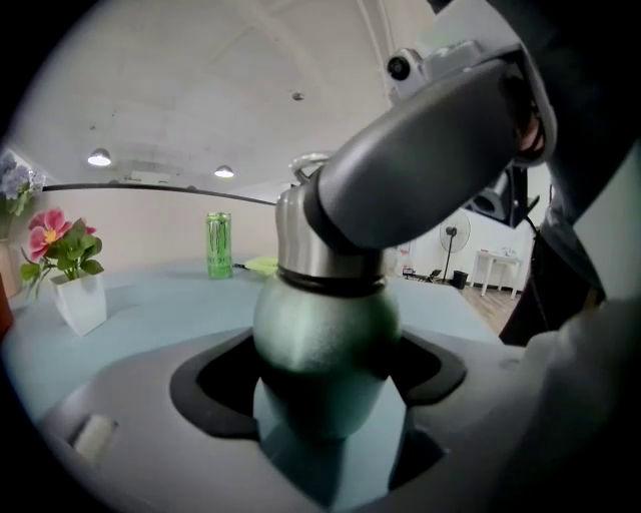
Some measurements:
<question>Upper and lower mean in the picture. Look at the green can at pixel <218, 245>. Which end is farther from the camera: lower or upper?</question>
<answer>Lower</answer>
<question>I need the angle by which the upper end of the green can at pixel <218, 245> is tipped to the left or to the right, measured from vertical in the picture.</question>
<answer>Left by 2 degrees</answer>
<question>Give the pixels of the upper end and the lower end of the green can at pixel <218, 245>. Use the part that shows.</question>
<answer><218, 212> and <220, 278></answer>
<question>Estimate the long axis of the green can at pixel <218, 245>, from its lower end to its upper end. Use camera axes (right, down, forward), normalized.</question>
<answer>[0.08, -0.98, -0.19]</answer>
